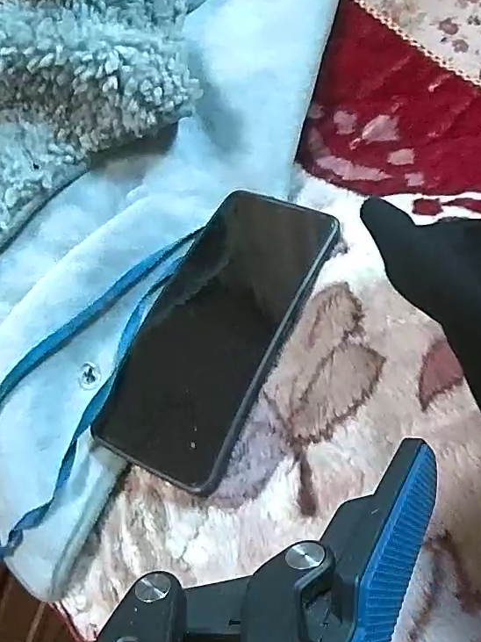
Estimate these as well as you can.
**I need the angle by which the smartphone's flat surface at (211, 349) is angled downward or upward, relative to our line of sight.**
30° upward

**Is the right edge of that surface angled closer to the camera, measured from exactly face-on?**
yes

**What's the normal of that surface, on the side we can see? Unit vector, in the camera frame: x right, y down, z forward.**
x=-0.27, y=-0.52, z=-0.81

